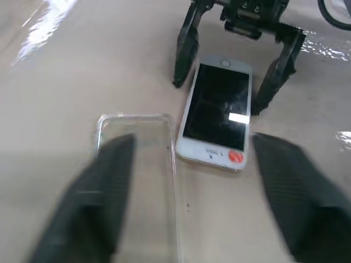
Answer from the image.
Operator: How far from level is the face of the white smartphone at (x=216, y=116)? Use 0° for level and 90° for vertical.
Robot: 2 degrees
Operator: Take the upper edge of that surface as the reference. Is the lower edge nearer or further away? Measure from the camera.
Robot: Nearer
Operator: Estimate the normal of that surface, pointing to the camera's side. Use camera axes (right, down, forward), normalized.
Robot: (0.06, -0.50, -0.87)
